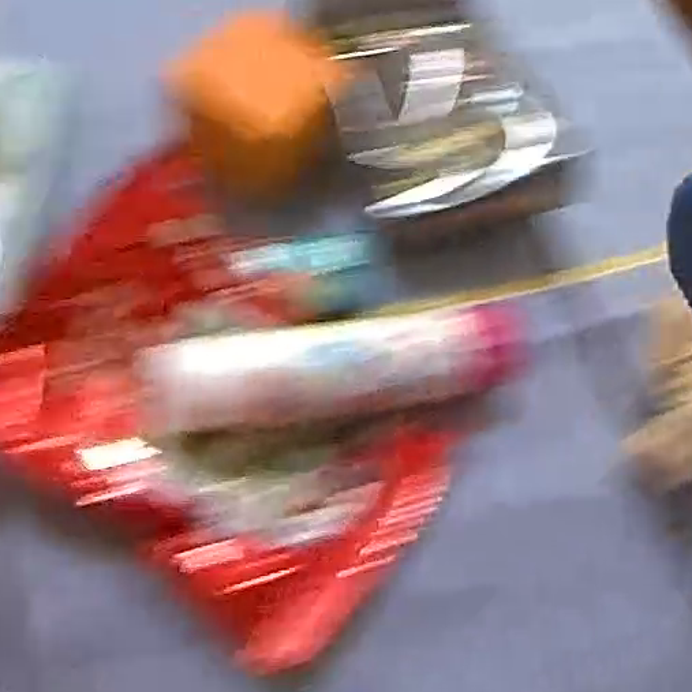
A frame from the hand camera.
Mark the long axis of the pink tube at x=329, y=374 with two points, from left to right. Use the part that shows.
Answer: x=136, y=394 and x=519, y=340
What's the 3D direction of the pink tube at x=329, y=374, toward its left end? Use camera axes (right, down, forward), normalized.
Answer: (-0.94, 0.14, -0.31)
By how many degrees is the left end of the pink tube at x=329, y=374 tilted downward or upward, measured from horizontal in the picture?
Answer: 8 degrees down
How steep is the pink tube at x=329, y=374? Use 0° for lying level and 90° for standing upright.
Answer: 3 degrees
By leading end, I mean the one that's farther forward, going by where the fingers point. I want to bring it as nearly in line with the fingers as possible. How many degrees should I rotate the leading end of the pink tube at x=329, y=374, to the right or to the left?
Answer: Turn it 73 degrees left
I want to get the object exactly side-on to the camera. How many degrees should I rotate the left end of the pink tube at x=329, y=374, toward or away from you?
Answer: Turn it 17 degrees away from me
